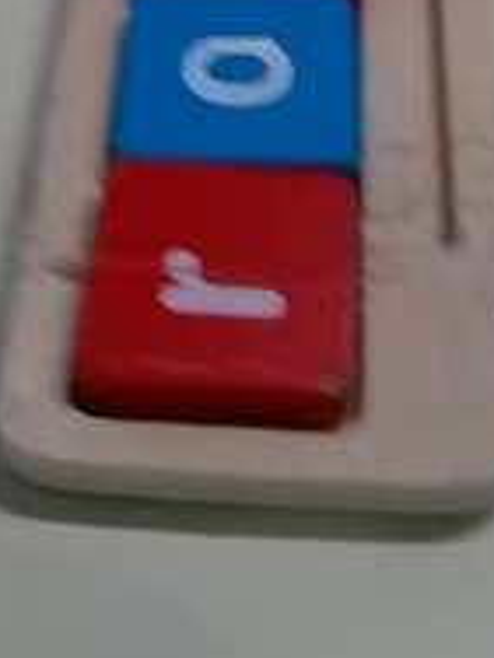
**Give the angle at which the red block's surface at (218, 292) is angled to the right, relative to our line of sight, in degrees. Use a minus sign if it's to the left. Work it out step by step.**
Normal (right, down, forward): (0.05, -0.54, -0.84)
Result: 2

